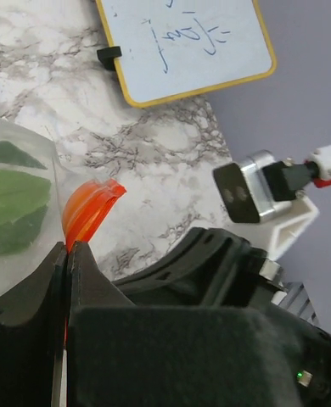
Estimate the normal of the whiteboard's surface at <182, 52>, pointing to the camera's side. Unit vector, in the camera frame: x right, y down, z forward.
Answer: (0.27, -0.12, -0.95)
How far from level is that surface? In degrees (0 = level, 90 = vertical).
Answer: 33 degrees
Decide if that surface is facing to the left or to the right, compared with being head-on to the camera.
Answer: right
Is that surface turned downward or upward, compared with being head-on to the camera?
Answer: up
